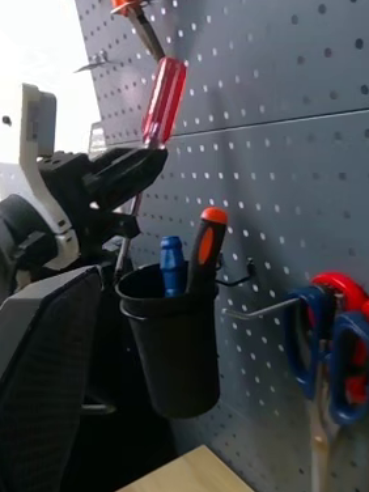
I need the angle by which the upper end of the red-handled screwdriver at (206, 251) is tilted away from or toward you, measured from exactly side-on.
Away by 4°

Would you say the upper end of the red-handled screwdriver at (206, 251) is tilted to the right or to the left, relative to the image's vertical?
Right

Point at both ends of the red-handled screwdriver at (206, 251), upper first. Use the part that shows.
(217, 208) and (195, 294)

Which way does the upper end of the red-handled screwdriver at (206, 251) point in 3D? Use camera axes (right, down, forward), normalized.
x=0.25, y=-0.96, z=0.07

